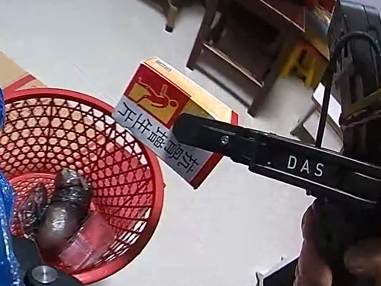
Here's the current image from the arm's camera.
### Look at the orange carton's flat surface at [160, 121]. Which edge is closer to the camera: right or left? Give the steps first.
Normal (right, down, forward): (-0.22, 0.29, -0.93)
Result: the right edge

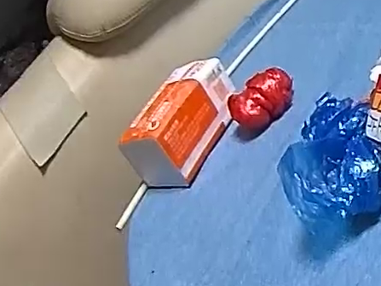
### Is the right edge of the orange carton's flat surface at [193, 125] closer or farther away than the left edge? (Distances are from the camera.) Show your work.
Normal (right, down, forward): (0.61, -0.07, -0.79)
Result: farther away

